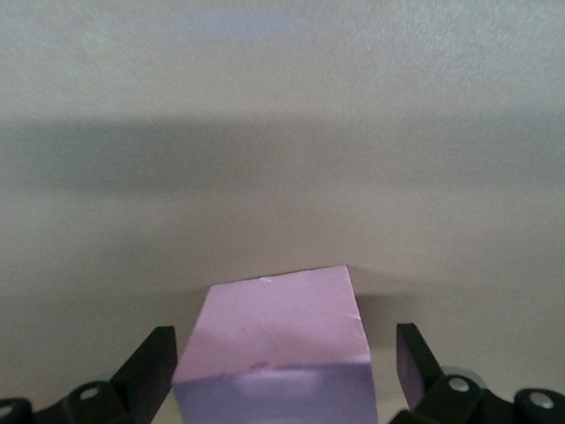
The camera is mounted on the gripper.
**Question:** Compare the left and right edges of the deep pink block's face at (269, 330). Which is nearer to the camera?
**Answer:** Right

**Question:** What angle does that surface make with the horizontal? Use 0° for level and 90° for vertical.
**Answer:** 89°

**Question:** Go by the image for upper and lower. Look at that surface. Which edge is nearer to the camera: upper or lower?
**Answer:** Lower

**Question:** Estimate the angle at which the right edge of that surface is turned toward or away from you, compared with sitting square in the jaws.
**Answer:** Toward by 8°

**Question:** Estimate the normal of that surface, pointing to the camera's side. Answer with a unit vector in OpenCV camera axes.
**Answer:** [-0.17, -0.93, -0.31]

